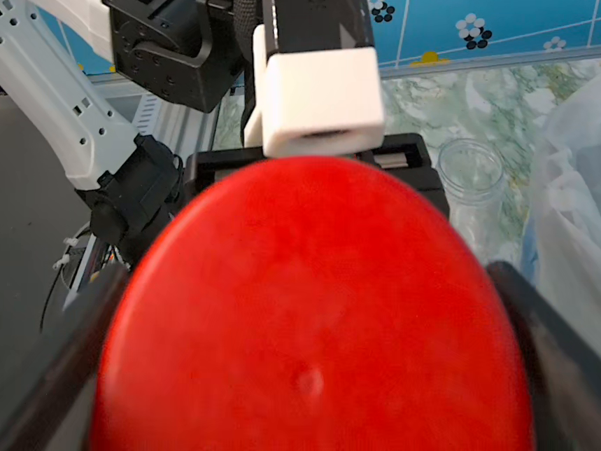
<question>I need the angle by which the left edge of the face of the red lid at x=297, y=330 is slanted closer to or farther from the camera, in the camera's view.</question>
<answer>2 degrees closer.</answer>
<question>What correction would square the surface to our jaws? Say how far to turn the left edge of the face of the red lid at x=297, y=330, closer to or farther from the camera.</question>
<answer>Turn it 1 degree farther from the camera.</answer>
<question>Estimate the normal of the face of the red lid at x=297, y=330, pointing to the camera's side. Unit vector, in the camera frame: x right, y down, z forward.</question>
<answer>x=0.04, y=-0.18, z=-0.98</answer>
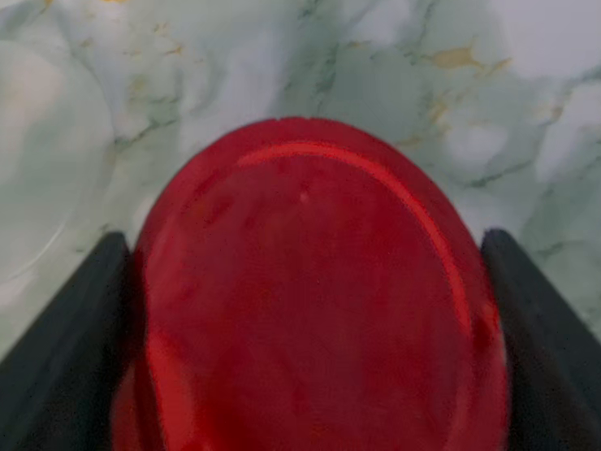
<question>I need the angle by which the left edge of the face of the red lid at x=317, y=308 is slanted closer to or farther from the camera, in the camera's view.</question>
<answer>1 degree closer.</answer>
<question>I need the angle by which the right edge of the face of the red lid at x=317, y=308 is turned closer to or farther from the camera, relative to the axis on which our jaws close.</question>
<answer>1 degree closer.</answer>
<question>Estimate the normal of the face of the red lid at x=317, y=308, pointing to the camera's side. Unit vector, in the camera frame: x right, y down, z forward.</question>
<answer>x=-0.01, y=0.06, z=-1.00</answer>
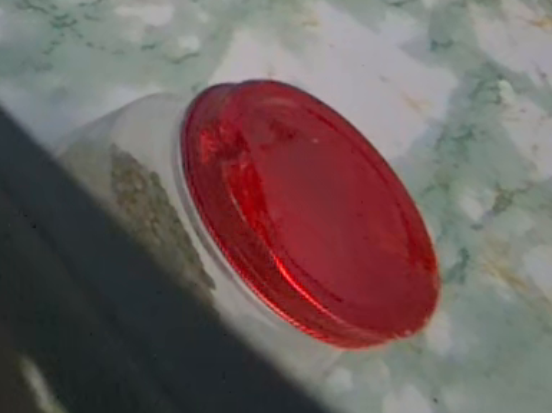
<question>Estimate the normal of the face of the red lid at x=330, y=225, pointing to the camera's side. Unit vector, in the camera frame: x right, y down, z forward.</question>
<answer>x=0.60, y=-0.24, z=-0.76</answer>
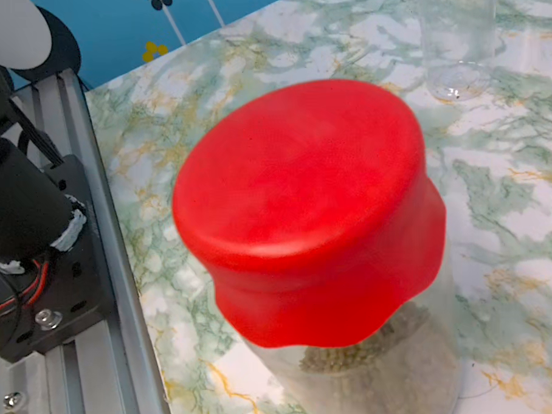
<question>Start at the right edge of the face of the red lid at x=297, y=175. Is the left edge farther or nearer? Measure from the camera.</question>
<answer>Farther.</answer>
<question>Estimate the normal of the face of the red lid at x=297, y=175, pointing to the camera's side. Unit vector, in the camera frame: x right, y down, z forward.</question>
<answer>x=-0.34, y=-0.70, z=-0.62</answer>
